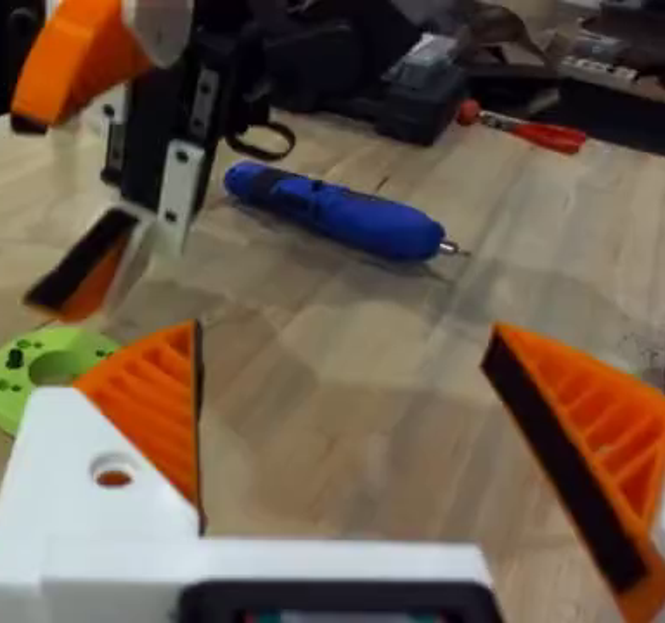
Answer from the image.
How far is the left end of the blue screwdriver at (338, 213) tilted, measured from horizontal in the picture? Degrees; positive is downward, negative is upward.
-18

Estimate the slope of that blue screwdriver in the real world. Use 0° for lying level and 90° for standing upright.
2 degrees

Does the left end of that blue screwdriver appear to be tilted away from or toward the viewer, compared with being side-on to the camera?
away

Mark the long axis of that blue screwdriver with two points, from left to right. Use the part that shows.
(225, 176) and (459, 252)

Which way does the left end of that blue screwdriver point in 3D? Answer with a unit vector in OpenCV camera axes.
(-0.89, -0.37, 0.25)

